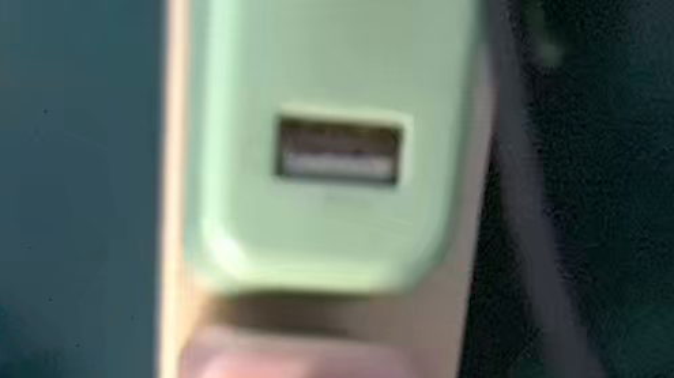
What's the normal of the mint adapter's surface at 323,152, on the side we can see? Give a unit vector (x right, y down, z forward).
(0.24, -0.13, -0.96)

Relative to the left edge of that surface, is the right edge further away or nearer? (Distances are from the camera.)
further away

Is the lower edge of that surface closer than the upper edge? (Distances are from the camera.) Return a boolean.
true

